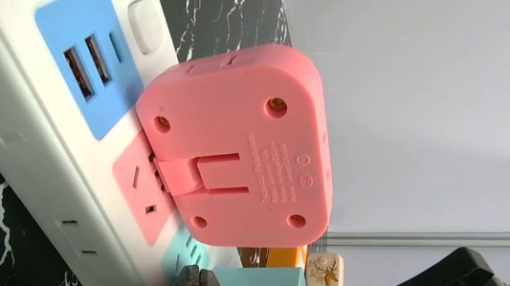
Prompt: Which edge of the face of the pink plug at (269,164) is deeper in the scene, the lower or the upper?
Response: lower

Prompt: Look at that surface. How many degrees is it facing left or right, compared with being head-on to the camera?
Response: left by 14°

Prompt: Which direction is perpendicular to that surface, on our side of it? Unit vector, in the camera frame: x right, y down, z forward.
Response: (-0.23, 0.49, -0.84)

